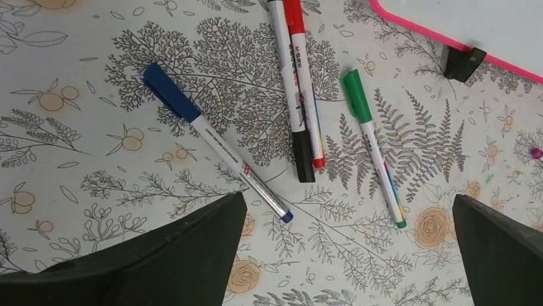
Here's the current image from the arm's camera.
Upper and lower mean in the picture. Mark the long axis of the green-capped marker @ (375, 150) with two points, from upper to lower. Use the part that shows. (347, 72) and (402, 228)
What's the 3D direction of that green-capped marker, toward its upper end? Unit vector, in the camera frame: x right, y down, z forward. x=-0.39, y=-0.91, z=-0.17
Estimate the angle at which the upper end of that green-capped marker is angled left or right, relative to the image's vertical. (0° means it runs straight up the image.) left by 20 deg
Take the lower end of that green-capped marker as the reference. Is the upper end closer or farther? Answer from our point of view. closer
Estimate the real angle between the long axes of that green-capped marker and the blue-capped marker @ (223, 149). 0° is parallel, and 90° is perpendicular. 18 deg
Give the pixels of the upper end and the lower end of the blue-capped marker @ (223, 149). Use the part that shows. (146, 67) and (290, 220)
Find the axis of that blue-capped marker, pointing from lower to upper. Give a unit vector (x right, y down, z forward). x=-0.65, y=-0.74, z=-0.20
